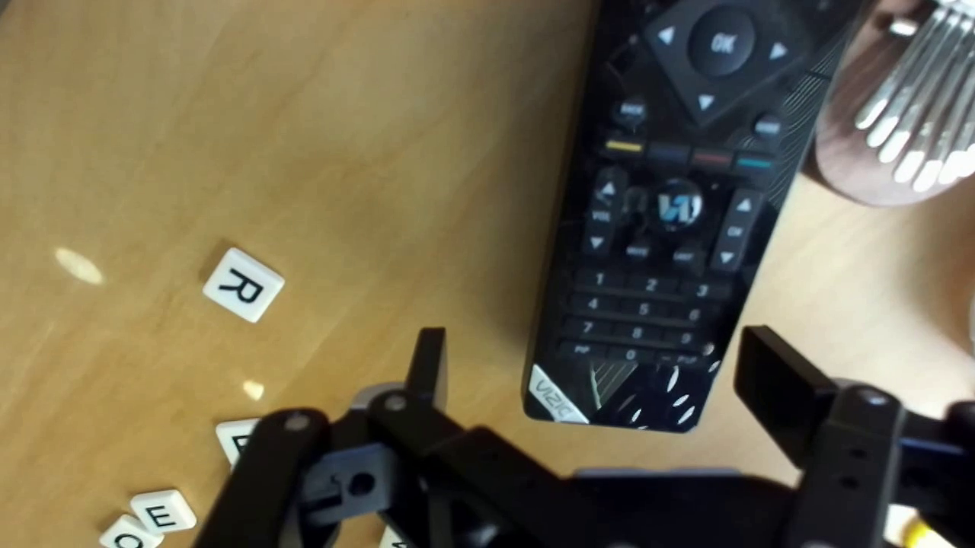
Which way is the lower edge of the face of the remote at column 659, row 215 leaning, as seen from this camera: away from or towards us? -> away from us
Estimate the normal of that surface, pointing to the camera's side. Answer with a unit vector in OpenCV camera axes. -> (-0.06, 0.45, -0.89)
